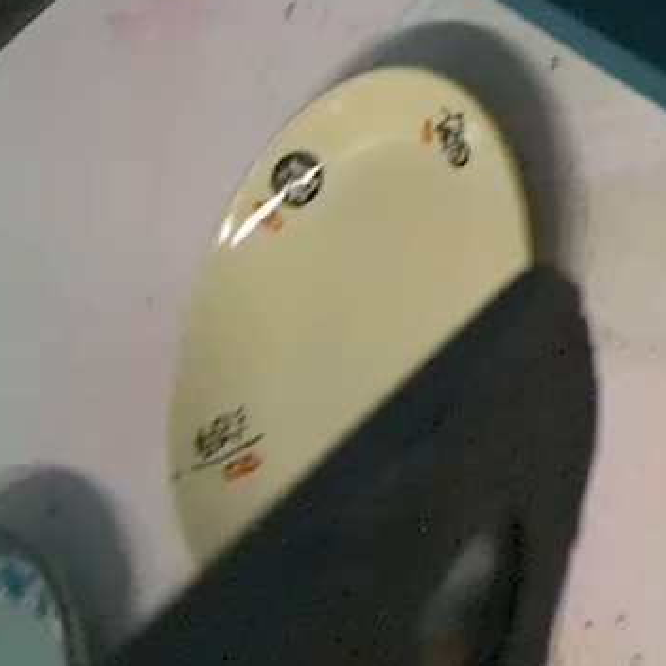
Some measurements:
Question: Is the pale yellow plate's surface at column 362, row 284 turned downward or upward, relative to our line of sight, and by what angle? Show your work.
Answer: Normal (right, down, forward): x=-0.75, y=0.02, z=-0.66
Result: 0 degrees.

